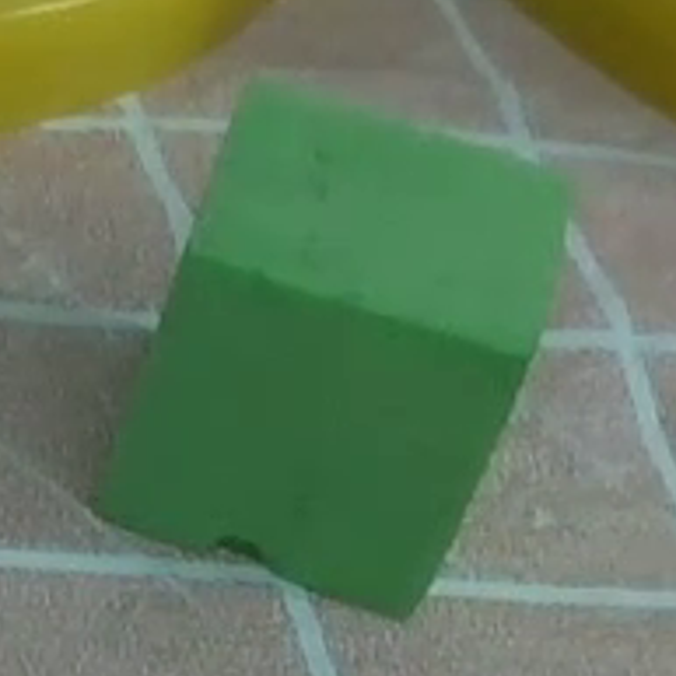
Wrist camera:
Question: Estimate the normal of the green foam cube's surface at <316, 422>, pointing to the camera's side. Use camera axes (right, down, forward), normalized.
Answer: (-0.12, 0.53, -0.84)

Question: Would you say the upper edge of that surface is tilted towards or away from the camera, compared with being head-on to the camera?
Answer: towards the camera

